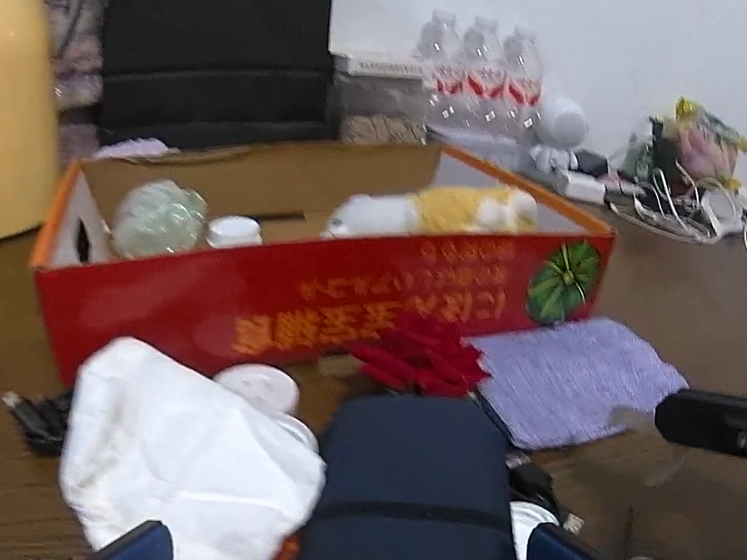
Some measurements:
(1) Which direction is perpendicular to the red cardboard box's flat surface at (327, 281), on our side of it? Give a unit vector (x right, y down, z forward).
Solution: [0.39, 0.45, -0.80]
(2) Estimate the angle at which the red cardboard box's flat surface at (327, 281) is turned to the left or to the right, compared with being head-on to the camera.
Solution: to the right by 22 degrees
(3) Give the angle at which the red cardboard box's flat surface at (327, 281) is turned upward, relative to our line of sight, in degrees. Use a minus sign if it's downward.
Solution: -29
